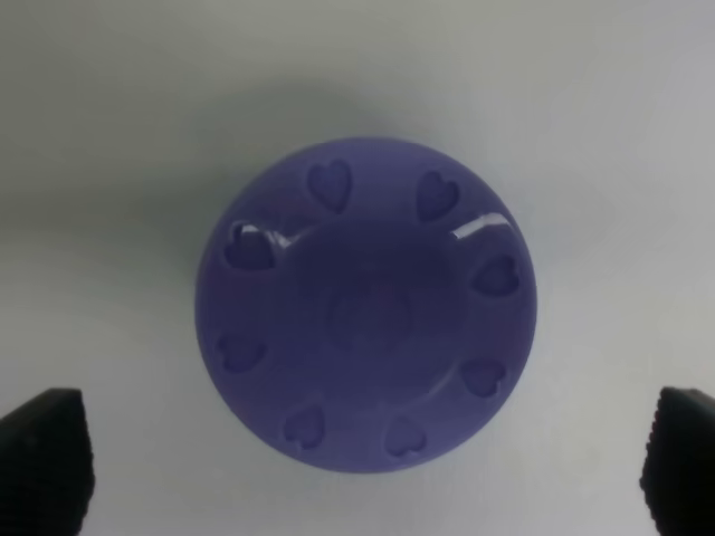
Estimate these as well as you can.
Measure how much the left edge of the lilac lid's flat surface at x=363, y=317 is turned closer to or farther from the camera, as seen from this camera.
closer by 3°
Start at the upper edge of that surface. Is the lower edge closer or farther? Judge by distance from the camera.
farther
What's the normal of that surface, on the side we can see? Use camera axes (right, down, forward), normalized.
x=0.04, y=0.14, z=-0.99
